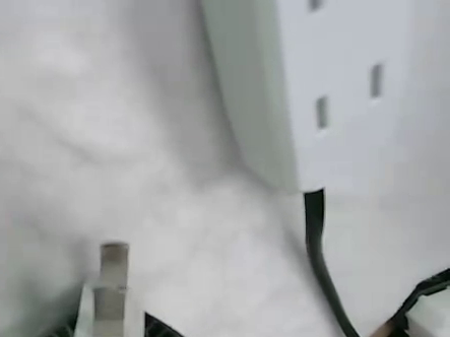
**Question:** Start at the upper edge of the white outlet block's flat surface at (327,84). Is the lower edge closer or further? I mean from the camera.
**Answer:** Further

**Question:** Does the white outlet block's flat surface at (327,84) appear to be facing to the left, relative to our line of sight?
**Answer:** No

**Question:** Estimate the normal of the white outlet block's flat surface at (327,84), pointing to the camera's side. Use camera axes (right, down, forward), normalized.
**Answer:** (0.51, 0.47, -0.72)

